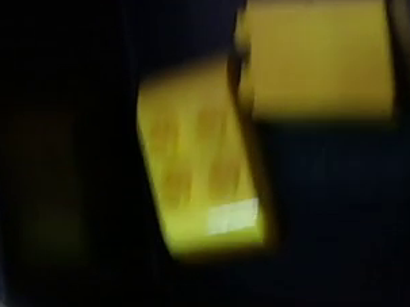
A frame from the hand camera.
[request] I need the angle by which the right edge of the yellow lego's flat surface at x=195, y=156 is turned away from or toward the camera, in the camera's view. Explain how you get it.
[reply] Normal (right, down, forward): [-0.38, -0.05, -0.92]
Result: 23 deg toward the camera.
